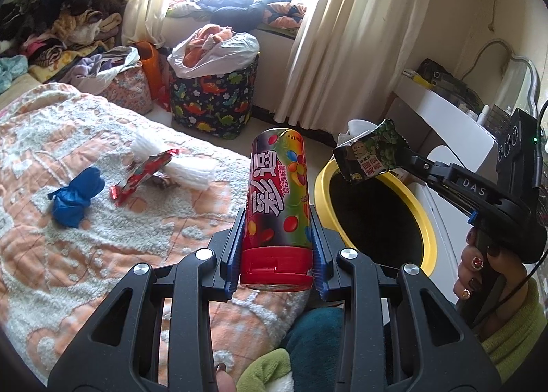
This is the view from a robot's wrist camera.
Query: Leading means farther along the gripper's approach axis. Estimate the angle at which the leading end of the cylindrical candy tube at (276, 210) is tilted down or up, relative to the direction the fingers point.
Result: Up by 41 deg
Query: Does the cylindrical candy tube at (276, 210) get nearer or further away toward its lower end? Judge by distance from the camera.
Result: Nearer
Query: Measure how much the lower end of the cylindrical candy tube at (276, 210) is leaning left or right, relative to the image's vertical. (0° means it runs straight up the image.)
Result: Left by 1 deg
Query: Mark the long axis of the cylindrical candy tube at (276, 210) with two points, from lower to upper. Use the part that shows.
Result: (275, 291) and (277, 128)
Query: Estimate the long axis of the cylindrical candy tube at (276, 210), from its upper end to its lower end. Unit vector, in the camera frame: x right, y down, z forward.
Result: (-0.02, 0.91, -0.42)
